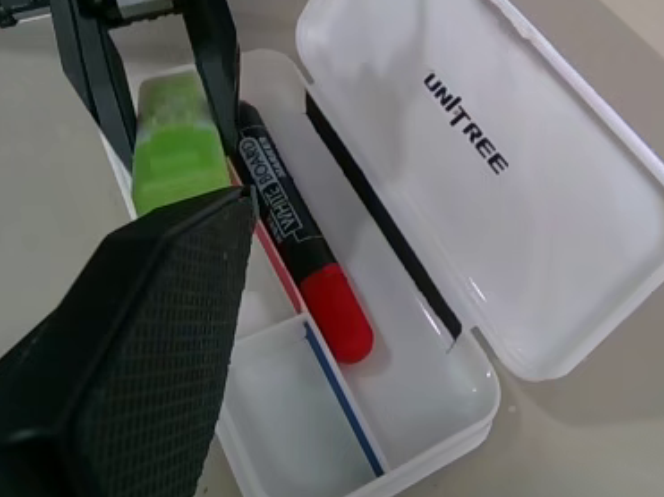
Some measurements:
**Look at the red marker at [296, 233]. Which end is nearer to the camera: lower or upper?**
lower

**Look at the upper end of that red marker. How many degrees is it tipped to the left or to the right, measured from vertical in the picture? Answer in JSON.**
{"direction": "left", "degrees": 27}

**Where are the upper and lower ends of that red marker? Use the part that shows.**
[232, 106] and [360, 360]

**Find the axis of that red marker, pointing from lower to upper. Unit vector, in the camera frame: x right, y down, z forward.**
x=-0.42, y=-0.79, z=0.44

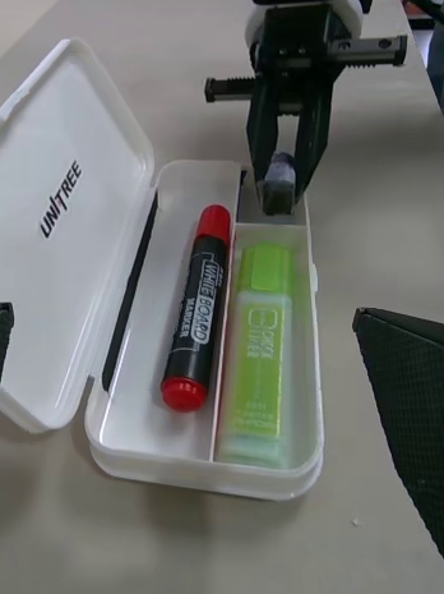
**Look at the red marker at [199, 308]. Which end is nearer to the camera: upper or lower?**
lower

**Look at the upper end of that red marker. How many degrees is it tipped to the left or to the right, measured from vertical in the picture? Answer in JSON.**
{"direction": "right", "degrees": 10}

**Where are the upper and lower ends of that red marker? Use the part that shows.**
[216, 205] and [181, 411]

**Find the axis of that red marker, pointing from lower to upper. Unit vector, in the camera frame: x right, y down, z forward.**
x=0.10, y=-0.73, z=0.68

